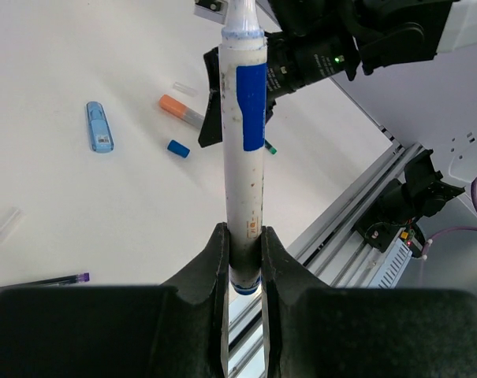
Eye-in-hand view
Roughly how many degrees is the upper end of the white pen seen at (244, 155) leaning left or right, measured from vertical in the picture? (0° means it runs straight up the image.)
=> 1° right.
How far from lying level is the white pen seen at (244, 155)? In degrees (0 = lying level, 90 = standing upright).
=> 57°.
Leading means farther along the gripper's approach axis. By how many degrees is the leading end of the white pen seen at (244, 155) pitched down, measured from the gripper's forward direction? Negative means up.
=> -75
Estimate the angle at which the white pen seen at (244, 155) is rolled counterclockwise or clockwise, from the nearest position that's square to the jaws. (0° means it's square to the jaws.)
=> 1° clockwise.
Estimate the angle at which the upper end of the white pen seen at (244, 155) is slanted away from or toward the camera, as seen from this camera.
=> 34° toward.
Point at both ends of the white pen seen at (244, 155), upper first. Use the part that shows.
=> (245, 0) and (243, 294)
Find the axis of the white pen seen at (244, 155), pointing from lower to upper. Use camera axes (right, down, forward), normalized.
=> x=0.00, y=-0.83, z=-0.55
